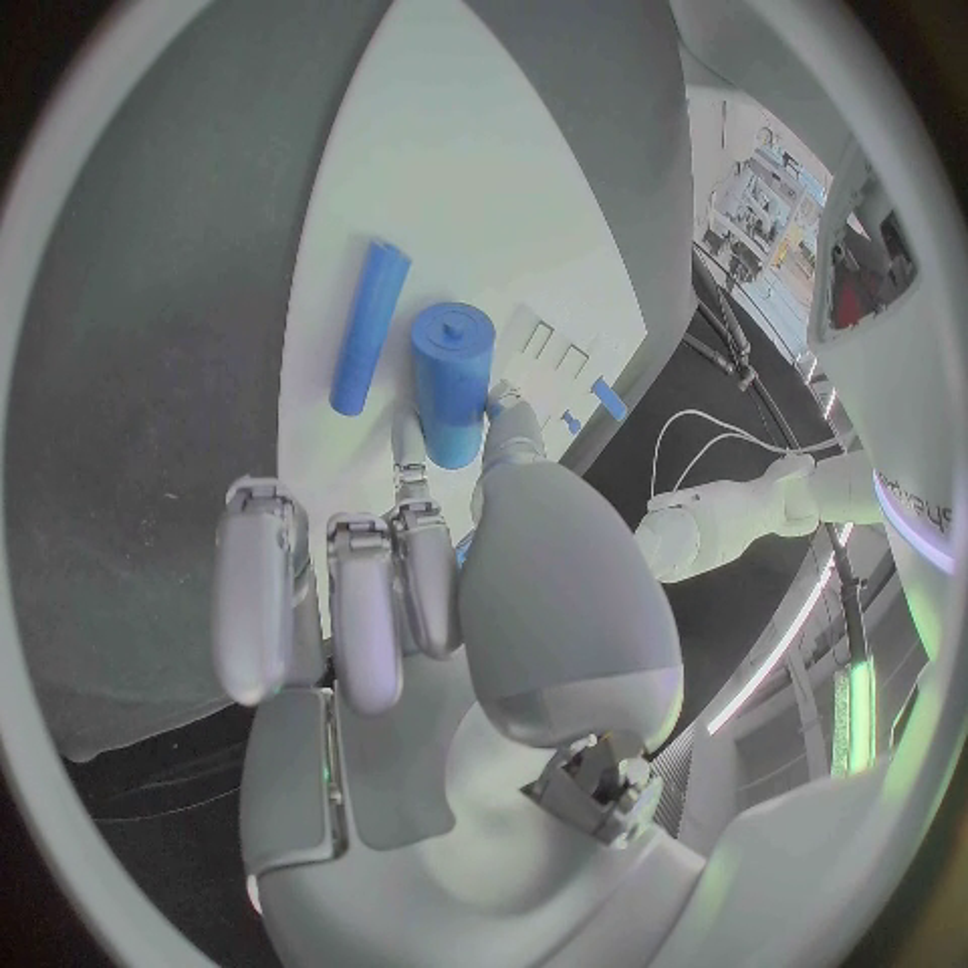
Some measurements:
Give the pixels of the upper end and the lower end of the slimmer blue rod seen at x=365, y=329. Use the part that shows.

x=392, y=244 and x=344, y=414

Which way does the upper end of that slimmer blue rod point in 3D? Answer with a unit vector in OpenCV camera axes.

[0.49, -0.70, -0.52]

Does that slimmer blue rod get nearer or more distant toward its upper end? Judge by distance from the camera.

nearer

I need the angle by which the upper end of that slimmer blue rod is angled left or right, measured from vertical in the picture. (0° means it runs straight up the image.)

16 deg right

